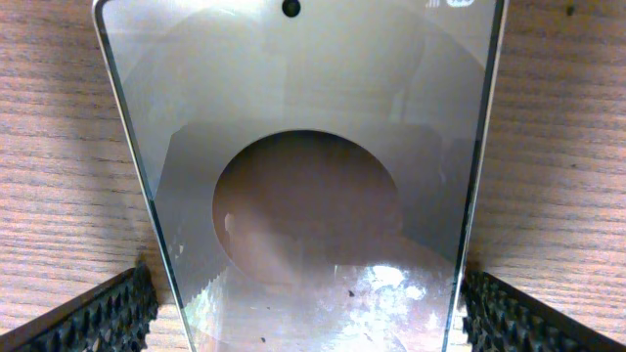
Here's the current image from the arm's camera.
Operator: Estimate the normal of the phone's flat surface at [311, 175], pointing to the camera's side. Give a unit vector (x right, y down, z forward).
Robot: (-0.03, 0.40, -0.92)
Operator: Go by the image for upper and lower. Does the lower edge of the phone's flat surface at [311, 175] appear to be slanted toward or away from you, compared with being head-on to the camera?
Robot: away
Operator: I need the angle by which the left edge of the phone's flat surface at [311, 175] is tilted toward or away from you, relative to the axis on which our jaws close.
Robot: 1° away
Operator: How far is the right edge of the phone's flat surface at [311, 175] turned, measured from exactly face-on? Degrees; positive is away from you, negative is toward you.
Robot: -2
